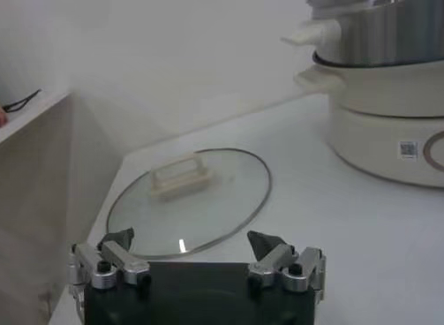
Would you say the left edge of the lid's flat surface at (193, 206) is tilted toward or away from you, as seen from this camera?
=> away
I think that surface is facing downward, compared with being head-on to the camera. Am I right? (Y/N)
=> N
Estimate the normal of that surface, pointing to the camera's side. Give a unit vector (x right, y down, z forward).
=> x=-0.27, y=-0.83, z=-0.49
